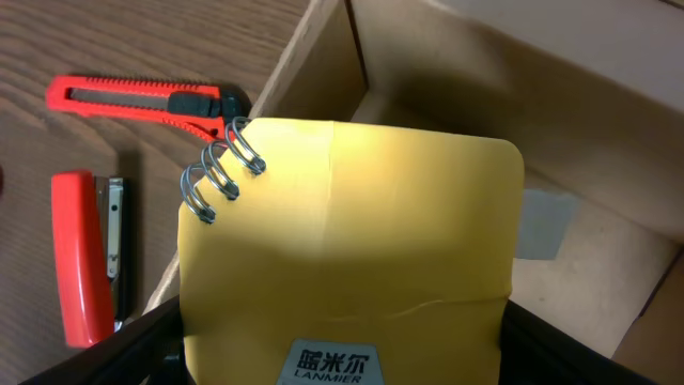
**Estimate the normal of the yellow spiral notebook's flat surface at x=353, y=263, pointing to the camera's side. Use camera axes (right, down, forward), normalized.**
x=0.00, y=0.04, z=-1.00

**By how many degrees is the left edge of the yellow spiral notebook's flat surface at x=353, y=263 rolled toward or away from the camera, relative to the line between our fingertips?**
0 deg.

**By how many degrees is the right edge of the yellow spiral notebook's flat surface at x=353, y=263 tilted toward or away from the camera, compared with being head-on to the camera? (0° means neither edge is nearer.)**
2 deg away.

